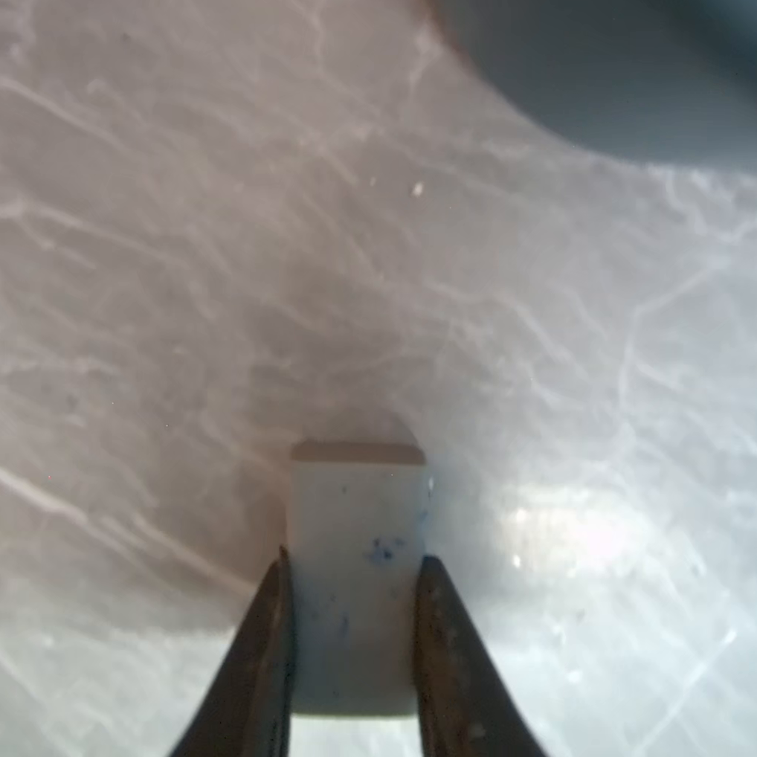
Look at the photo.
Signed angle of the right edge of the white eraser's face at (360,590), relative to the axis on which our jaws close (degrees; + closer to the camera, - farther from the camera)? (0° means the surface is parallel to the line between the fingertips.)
2
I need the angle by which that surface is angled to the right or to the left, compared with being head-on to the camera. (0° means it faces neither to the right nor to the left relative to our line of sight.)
left by 2°
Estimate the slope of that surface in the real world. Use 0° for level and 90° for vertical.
9°
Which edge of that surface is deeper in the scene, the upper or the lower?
lower
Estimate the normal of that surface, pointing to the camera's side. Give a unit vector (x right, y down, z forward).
[0.00, 0.13, -0.99]
